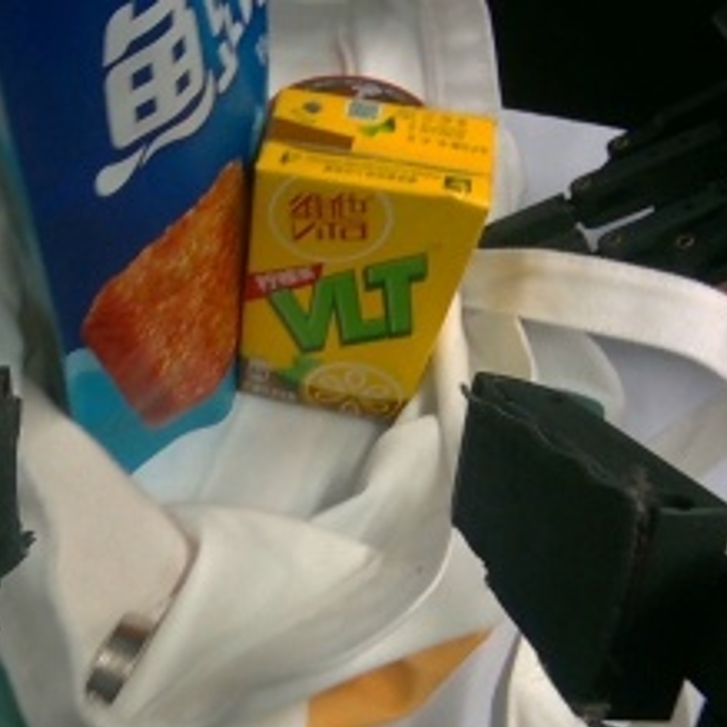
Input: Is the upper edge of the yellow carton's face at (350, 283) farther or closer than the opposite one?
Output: closer
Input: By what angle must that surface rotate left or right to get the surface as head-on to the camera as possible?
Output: turn it right by 10°
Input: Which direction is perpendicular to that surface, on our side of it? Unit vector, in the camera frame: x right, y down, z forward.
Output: x=-0.12, y=0.74, z=-0.66
